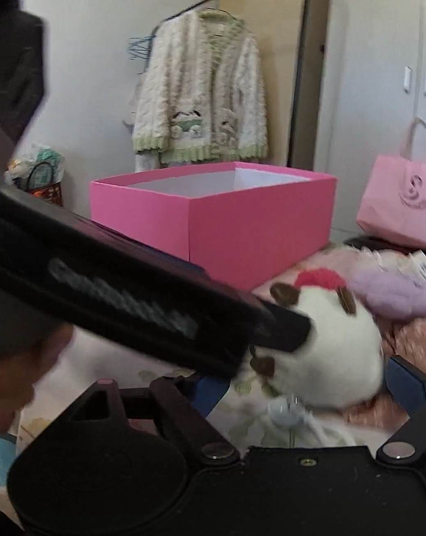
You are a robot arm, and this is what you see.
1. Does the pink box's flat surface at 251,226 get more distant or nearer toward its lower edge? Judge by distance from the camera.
More distant.
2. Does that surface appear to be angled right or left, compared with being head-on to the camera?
Right.
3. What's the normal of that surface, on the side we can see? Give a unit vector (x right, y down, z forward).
x=0.72, y=0.27, z=-0.64
